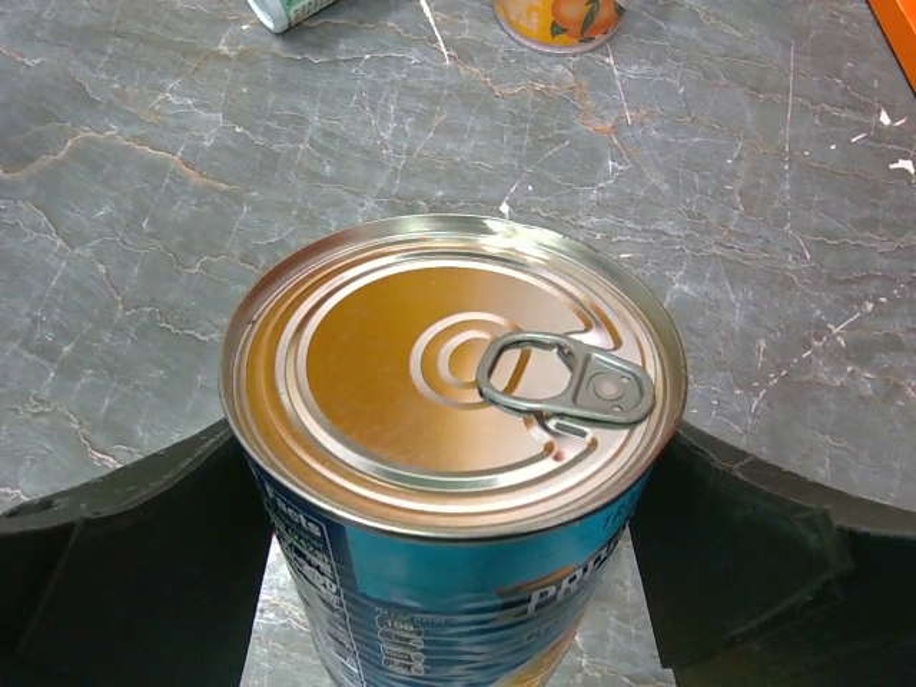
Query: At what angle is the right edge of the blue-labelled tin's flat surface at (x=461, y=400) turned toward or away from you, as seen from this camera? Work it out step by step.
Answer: Normal (right, down, forward): [0.03, -0.60, -0.80]
Result: 3° away
